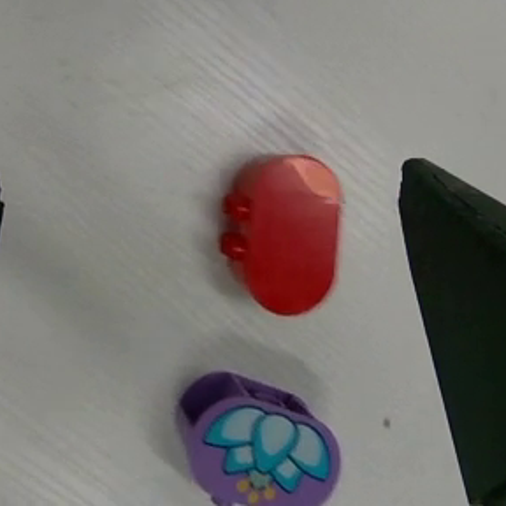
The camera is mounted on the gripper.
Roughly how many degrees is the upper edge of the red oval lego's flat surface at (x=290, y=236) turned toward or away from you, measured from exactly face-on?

8 deg toward

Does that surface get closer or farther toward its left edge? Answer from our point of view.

Closer

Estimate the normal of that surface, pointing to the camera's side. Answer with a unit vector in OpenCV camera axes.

(0.26, 0.15, -0.95)

